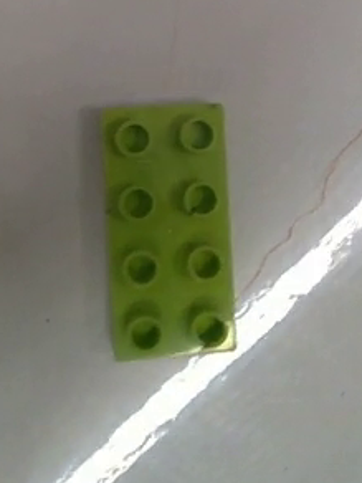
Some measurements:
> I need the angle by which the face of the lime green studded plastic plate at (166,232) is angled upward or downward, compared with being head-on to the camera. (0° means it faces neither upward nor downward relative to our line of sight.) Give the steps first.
Normal (right, down, forward): (0.15, 0.17, -0.97)
Result: 9 degrees down
